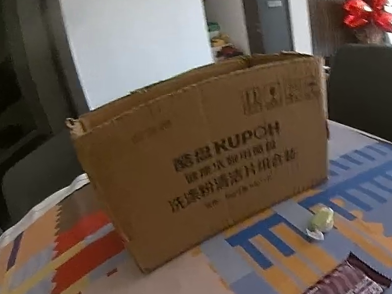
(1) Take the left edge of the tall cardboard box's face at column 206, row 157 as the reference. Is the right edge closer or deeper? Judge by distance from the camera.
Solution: Deeper.
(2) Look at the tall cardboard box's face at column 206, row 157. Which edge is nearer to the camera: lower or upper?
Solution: Upper.
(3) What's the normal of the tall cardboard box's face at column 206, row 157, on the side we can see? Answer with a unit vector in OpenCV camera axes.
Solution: (0.33, 0.25, -0.91)
